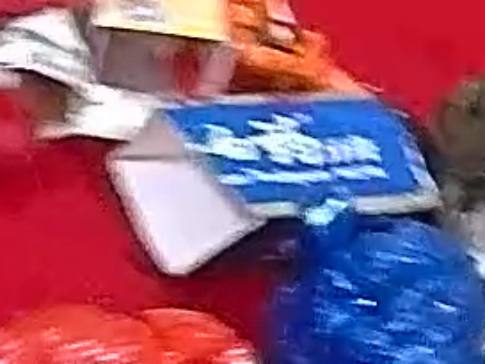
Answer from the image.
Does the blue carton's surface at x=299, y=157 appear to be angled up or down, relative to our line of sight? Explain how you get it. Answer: Normal (right, down, forward): [0.34, -0.73, -0.59]
Result: up
